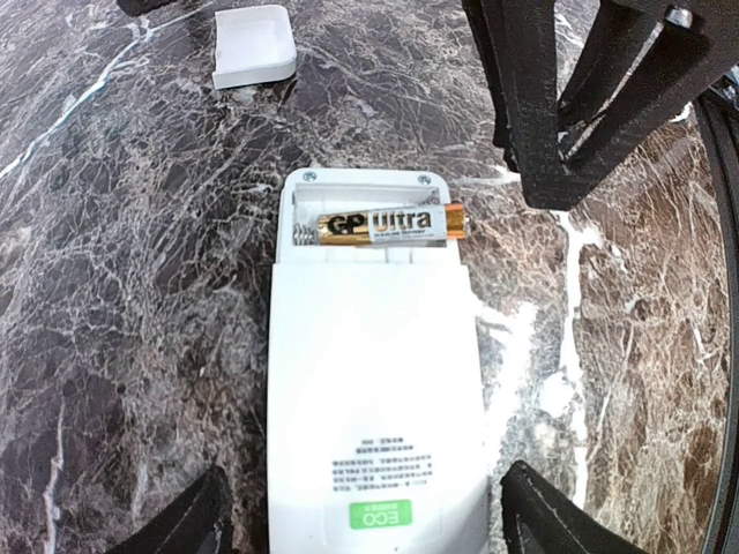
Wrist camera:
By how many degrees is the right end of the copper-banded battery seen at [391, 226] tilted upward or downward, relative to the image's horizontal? 5 degrees up
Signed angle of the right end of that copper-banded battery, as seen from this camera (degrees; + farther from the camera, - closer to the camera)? -5
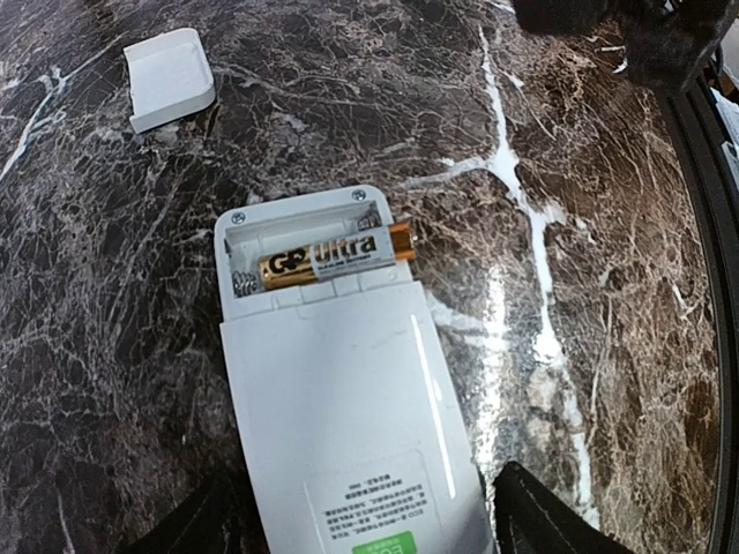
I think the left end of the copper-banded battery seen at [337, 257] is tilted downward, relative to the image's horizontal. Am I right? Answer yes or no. Yes
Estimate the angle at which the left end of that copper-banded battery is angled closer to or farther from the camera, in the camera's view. 6 degrees closer
